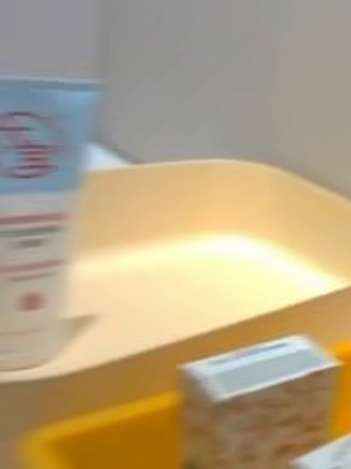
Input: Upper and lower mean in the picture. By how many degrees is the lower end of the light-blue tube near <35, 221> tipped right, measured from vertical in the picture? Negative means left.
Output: -5
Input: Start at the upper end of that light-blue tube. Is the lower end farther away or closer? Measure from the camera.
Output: farther away
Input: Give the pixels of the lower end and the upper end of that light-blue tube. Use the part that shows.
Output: <23, 368> and <48, 75>
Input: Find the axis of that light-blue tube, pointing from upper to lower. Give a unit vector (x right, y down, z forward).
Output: x=-0.10, y=0.97, z=0.22
